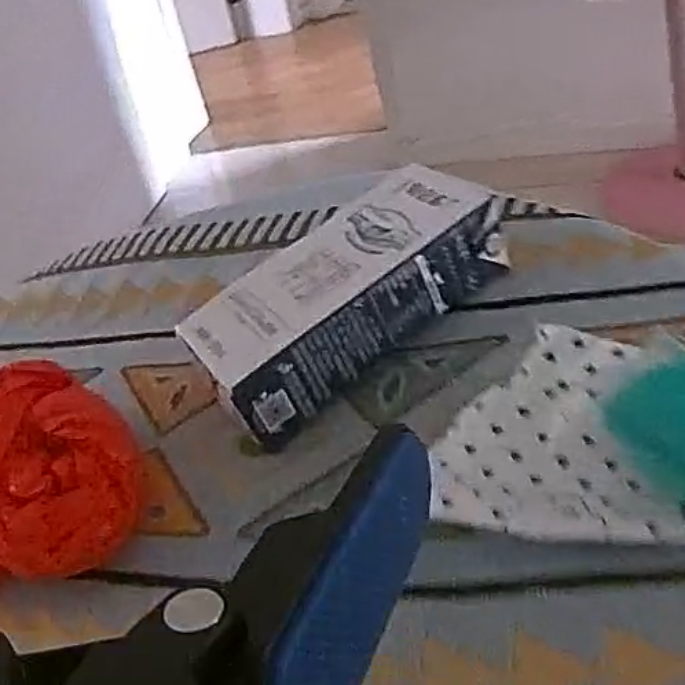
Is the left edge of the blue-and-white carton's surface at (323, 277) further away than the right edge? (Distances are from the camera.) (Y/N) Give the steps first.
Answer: Normal (right, down, forward): (-0.32, -0.72, -0.62)
Result: Y
